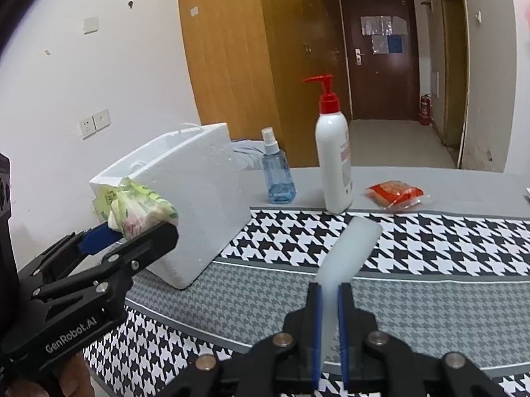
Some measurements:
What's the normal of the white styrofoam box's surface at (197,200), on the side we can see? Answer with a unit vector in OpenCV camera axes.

[0.79, 0.11, -0.60]

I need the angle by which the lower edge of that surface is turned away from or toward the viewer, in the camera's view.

Away from the viewer by 7°.

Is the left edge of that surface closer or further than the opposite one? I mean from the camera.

Closer.

